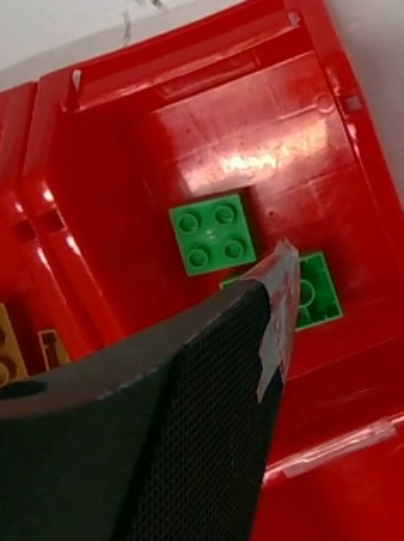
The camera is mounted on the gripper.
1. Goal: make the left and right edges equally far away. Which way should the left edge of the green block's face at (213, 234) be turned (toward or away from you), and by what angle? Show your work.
Normal (right, down, forward): x=-0.23, y=0.26, z=-0.94
Result: turn it 13° toward me
